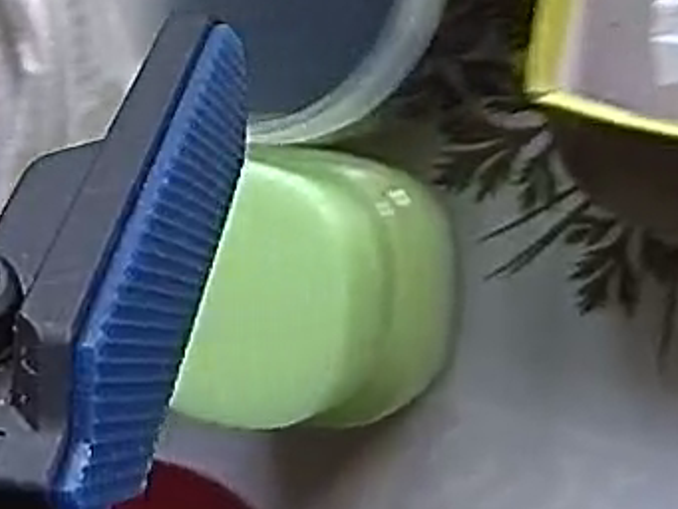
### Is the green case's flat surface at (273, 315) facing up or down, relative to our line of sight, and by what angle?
5° down

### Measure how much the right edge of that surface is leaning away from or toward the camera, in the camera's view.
25° toward the camera

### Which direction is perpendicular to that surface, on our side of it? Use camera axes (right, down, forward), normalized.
[-0.37, 0.04, -0.93]

